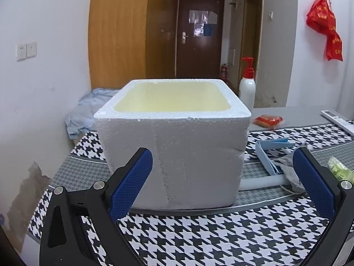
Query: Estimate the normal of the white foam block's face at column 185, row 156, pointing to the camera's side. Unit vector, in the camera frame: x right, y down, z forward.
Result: x=-0.02, y=0.52, z=-0.86
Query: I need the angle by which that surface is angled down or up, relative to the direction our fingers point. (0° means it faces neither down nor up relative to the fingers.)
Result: 5° down
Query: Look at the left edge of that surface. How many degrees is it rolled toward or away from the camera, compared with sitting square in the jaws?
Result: 12° toward
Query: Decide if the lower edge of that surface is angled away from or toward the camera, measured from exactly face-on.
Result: Away
